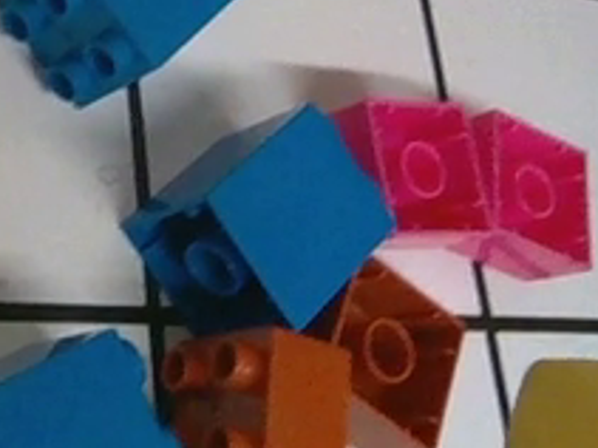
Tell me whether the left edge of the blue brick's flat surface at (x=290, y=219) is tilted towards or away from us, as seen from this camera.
towards
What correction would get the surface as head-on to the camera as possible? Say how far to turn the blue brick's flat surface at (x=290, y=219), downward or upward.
turn it 16° down
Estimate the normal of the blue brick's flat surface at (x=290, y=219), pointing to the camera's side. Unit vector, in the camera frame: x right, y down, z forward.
[0.65, -0.21, -0.73]
